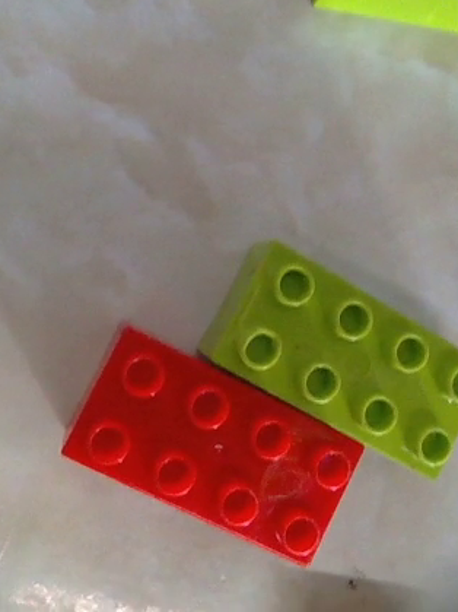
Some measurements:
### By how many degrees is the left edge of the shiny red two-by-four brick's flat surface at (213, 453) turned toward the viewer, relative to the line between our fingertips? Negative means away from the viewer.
9

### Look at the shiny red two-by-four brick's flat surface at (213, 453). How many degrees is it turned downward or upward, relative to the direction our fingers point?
Up by 28°.

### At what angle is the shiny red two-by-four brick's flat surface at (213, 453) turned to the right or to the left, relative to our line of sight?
Right by 12°.

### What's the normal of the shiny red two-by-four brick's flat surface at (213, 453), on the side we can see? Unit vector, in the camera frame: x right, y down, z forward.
x=0.23, y=0.03, z=-0.97

